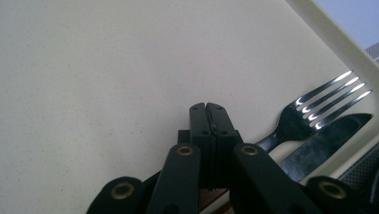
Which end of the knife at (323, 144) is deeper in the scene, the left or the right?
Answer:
right
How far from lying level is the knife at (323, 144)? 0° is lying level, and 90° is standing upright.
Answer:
2 degrees
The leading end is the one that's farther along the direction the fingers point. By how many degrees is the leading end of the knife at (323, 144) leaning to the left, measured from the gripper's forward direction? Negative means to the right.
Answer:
-60
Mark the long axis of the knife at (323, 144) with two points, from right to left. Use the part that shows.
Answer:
(364, 109) and (288, 175)
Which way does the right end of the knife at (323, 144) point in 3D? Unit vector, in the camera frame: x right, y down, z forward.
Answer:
(0.83, -0.42, 0.37)
